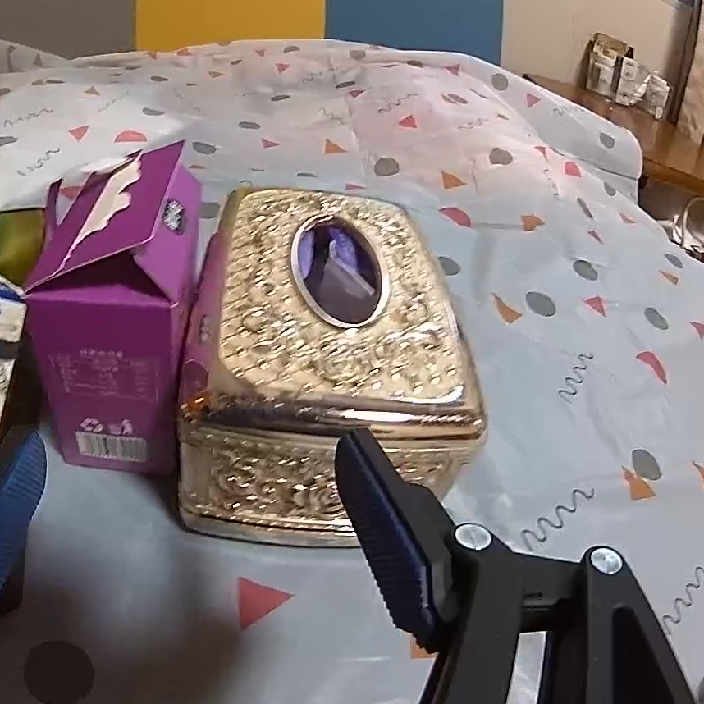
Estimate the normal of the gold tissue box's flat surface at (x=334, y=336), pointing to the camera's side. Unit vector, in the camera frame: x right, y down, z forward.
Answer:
[0.21, -0.69, -0.69]
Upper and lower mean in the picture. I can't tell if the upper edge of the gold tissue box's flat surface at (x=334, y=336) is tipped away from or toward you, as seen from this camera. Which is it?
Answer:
Away.
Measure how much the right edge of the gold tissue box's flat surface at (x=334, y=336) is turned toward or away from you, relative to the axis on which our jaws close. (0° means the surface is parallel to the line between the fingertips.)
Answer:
0°.
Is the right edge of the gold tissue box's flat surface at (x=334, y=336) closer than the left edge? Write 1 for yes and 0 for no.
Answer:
0
